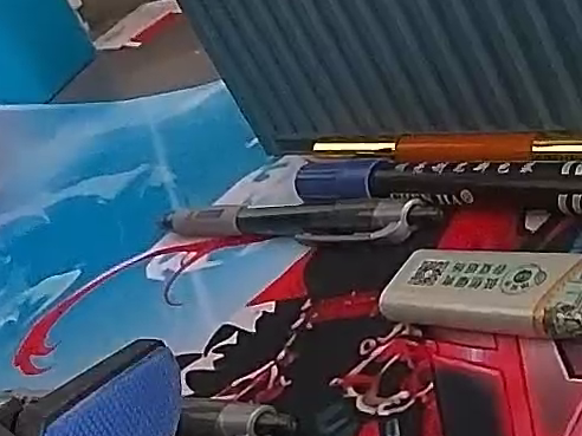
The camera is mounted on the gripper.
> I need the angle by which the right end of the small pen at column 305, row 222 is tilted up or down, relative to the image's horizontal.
0°
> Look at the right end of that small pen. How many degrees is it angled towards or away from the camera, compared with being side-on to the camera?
Towards the camera by 50°
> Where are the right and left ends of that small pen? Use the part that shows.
column 445, row 221 and column 166, row 221
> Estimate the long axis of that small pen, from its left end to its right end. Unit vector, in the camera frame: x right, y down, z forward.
x=0.65, y=-0.01, z=-0.76
